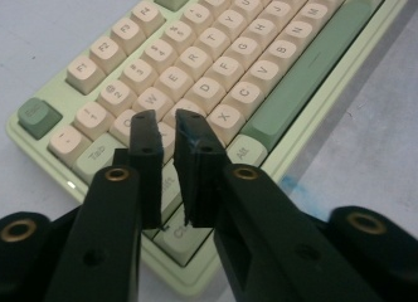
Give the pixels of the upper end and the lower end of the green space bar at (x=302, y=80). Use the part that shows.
(x=367, y=0) and (x=252, y=141)
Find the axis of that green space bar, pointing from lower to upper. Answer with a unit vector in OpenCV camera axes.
(0.60, -0.71, 0.38)
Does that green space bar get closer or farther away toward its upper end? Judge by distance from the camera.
Farther away
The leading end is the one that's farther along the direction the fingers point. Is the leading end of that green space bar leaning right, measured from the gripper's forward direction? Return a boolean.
True
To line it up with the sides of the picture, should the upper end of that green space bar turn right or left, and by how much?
Turn it left by 39°
